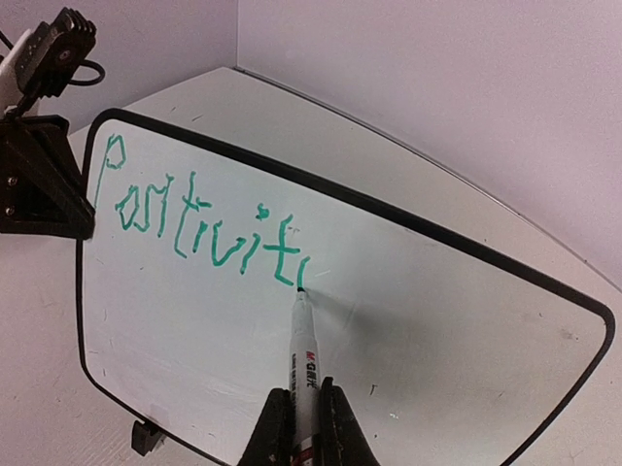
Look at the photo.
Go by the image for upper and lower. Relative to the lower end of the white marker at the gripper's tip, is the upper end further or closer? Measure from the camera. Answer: Further.
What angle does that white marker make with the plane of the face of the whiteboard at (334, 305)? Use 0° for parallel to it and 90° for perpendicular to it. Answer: 74°.
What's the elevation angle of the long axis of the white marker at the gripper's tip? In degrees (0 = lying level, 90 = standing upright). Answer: 33°.
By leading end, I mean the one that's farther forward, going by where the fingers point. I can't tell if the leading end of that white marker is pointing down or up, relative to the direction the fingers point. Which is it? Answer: Down.
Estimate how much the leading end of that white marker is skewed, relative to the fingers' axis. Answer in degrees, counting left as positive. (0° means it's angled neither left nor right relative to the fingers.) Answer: 1
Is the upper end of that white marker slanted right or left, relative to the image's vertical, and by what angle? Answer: 1° left.
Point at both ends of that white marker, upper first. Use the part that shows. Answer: (302, 288) and (307, 465)
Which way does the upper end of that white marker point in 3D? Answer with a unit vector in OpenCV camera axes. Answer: (-0.03, -0.28, 0.96)
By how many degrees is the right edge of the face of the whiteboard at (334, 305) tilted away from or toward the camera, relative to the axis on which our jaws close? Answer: 15° toward the camera.
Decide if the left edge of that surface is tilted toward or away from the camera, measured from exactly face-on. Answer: Away from the camera.
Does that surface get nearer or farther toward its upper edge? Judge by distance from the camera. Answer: Nearer.
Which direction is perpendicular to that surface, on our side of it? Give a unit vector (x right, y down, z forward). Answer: (-0.24, 0.24, -0.94)
